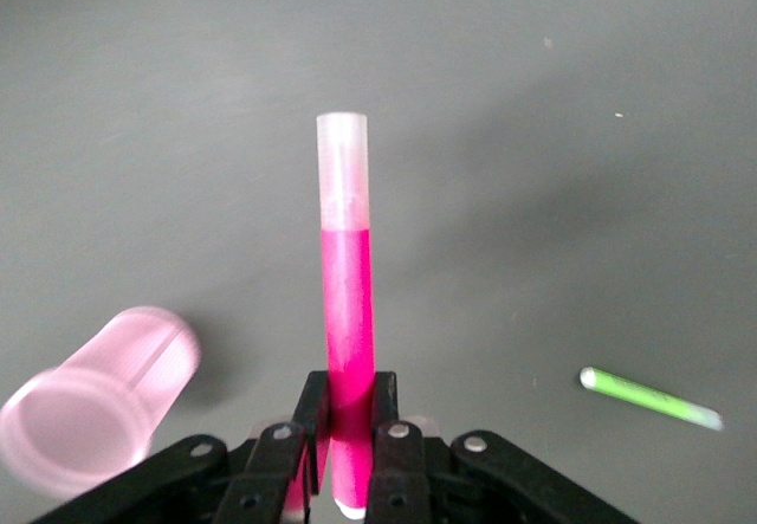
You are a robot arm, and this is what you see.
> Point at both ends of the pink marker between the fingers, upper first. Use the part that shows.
(341,114) and (354,515)
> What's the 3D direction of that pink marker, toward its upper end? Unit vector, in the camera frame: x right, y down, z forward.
x=-0.02, y=-0.99, z=-0.14
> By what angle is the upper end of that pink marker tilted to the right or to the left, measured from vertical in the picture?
2 deg left
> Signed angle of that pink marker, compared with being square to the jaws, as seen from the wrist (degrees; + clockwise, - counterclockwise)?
0
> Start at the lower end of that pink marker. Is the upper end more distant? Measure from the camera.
Nope
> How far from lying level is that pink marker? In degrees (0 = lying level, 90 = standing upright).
12 deg
